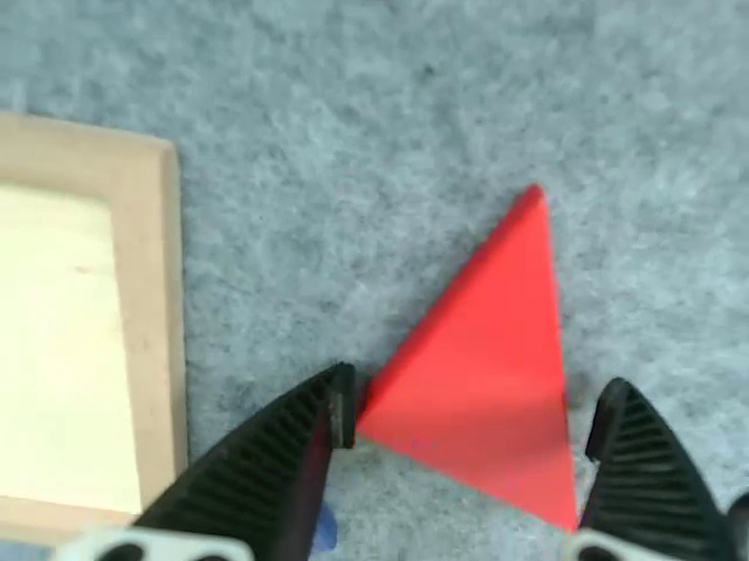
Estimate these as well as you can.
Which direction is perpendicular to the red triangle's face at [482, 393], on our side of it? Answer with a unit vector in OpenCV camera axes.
(-0.05, 0.47, -0.88)

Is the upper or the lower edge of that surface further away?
The lower edge

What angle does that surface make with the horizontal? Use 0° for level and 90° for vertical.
2°

